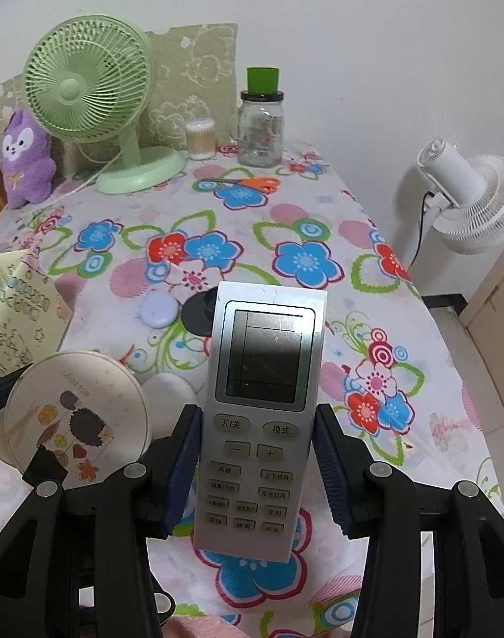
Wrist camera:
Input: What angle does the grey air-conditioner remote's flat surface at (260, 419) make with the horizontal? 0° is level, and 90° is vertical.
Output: 28°
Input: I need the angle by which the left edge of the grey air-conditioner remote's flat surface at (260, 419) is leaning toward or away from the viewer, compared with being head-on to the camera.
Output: away by 4°
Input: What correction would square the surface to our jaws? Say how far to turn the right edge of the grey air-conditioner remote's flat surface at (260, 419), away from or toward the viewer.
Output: turn it away from the viewer by 4°
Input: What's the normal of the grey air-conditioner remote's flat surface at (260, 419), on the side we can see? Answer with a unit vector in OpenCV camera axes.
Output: (-0.09, -0.17, -0.98)
